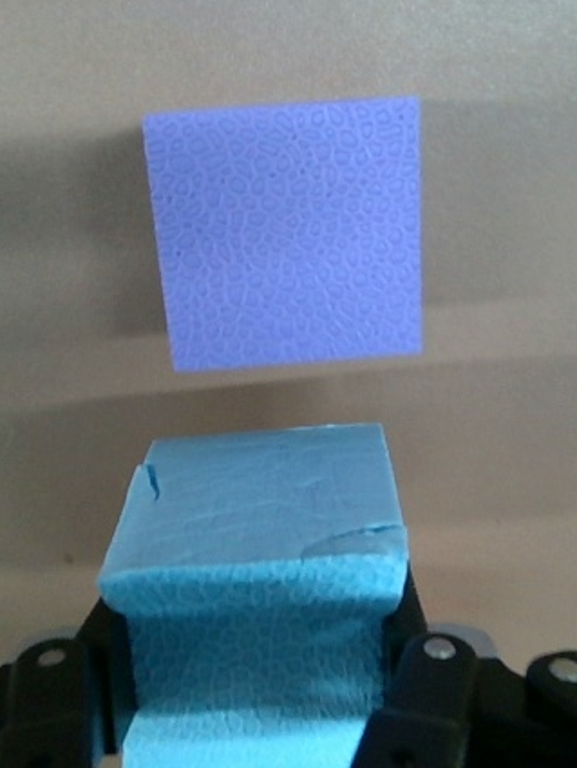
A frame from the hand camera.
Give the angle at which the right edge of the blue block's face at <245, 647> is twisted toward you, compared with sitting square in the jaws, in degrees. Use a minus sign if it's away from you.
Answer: 1
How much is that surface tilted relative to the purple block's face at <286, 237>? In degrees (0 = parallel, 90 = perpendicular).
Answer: 9°
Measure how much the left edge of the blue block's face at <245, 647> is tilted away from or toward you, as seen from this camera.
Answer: away by 6°
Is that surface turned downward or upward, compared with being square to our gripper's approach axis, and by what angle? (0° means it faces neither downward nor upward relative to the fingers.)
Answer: down by 3°
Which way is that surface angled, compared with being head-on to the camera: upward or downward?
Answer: down
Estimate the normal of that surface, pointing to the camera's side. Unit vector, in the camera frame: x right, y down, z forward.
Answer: [-0.04, 0.24, -0.97]
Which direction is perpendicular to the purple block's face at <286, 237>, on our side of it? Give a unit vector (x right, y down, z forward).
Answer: [0.00, 0.39, -0.92]
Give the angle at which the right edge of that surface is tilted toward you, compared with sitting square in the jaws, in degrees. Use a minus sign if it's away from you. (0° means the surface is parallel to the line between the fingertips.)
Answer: -1
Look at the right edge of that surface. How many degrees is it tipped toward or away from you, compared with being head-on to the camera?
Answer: 0°
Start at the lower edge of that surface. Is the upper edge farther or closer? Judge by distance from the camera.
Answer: closer
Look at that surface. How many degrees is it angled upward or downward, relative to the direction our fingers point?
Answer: down by 12°
